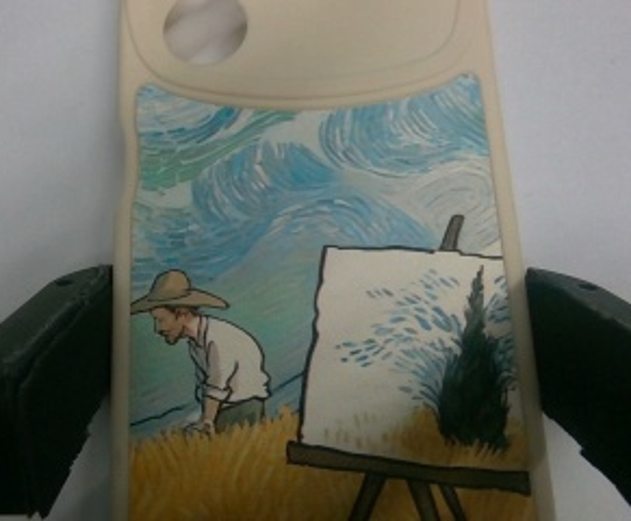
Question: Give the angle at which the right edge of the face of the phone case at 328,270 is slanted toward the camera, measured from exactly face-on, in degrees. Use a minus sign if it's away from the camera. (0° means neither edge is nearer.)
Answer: -7

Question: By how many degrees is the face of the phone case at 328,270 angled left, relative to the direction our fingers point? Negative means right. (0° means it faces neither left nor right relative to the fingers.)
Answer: -1

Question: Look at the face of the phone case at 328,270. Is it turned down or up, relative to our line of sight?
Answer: Up

